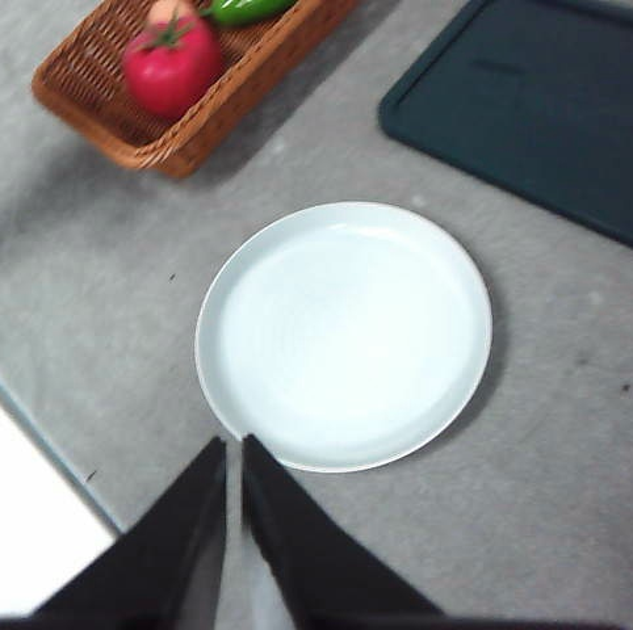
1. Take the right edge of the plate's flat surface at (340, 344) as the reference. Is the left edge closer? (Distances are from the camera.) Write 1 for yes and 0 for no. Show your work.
Normal (right, down, forward): (-0.22, -0.40, -0.89)
Result: 0
